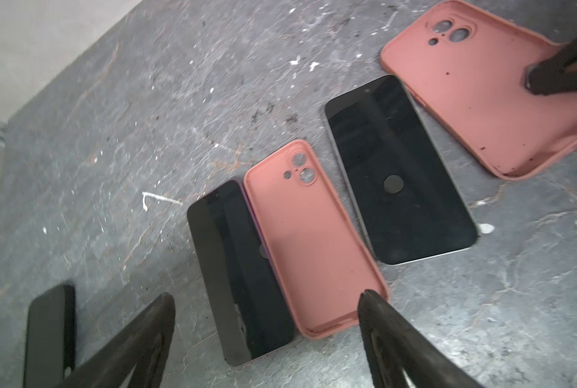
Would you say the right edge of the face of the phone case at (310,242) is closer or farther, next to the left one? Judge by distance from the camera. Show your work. Normal (right, down, forward): [-0.26, -0.24, -0.94]
Result: Closer
